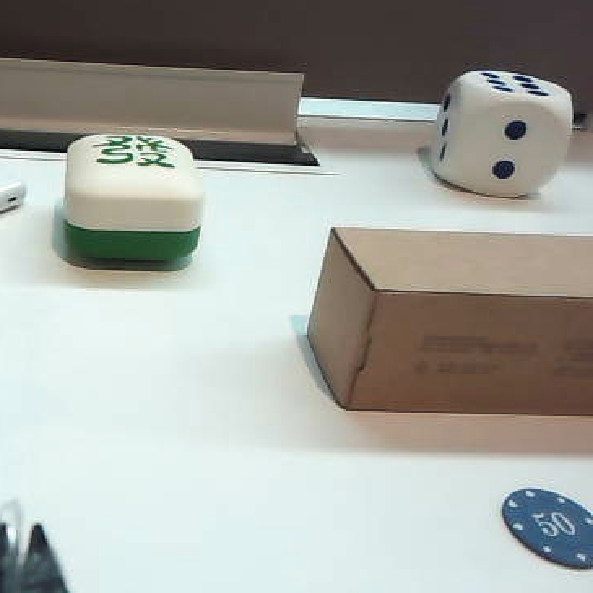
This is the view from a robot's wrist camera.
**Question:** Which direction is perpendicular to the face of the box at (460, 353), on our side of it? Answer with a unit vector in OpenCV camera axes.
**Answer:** [0.26, 0.50, -0.83]

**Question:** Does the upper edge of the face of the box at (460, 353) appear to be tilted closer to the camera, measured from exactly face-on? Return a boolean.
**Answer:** True

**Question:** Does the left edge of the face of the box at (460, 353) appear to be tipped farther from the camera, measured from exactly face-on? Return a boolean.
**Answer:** False

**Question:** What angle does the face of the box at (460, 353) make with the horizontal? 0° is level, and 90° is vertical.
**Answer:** 87°

